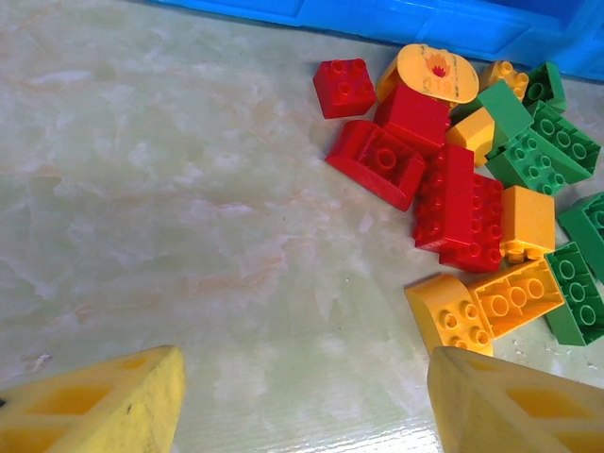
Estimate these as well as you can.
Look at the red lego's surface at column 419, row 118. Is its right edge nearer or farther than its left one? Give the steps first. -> Normal (right, down, forward): [0.28, -0.25, -0.93]
Result: Farther
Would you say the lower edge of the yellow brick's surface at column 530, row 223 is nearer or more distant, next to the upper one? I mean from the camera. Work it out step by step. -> Normal (right, down, forward): [0.25, -0.26, -0.93]
Result: Nearer
